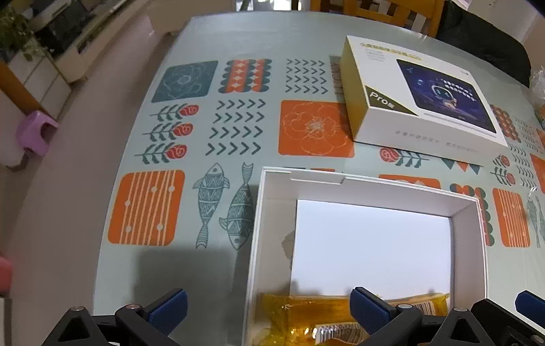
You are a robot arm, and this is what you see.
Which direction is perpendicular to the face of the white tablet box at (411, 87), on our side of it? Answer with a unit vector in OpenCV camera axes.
x=-0.02, y=-0.49, z=-0.87
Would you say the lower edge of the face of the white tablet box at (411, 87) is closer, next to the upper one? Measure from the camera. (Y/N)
Y
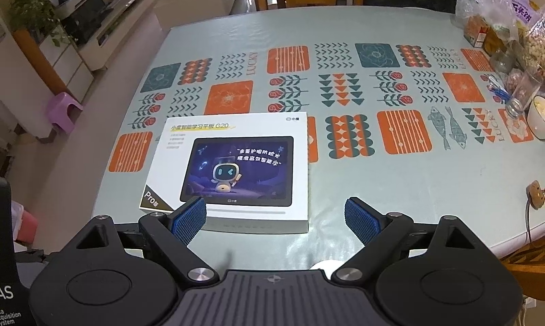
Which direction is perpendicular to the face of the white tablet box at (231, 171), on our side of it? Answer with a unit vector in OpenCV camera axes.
x=-0.11, y=-0.45, z=-0.89
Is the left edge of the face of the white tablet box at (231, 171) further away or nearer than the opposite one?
further away
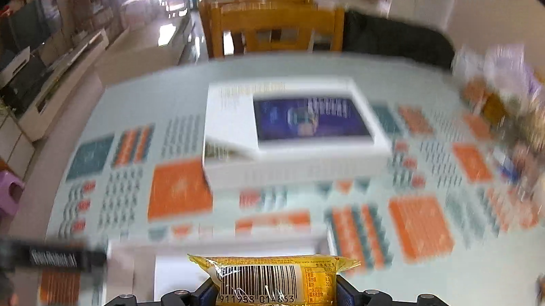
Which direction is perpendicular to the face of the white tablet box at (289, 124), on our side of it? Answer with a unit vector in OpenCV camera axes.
x=0.00, y=-0.66, z=-0.75
